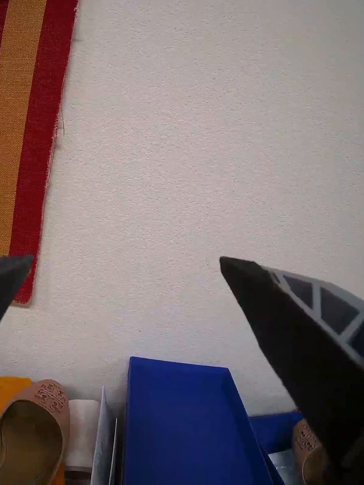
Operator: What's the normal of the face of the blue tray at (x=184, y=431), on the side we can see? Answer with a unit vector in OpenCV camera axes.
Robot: (0.21, -0.93, -0.31)
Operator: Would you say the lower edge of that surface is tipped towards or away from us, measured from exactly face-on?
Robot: towards
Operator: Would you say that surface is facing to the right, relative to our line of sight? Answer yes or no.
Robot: yes
